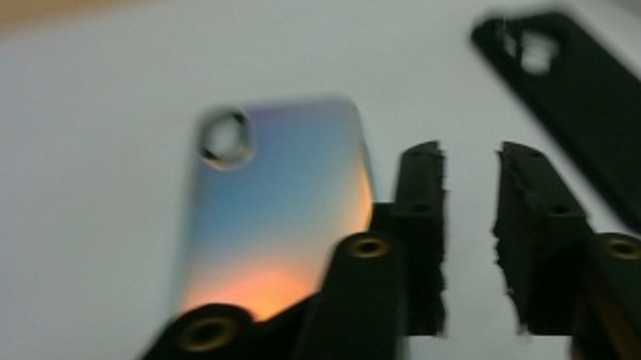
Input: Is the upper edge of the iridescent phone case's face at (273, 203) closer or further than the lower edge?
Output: Further.
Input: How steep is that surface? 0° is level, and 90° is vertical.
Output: 3°.
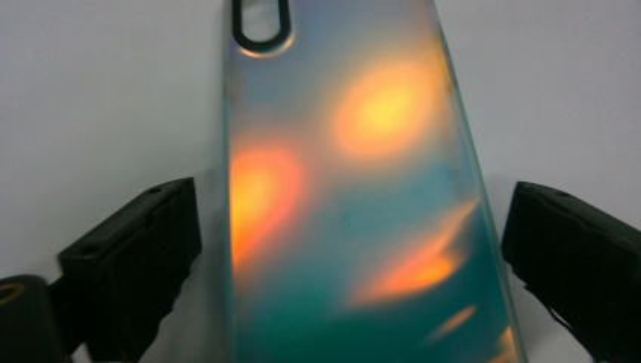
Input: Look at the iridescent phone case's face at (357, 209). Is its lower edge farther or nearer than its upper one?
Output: Nearer.
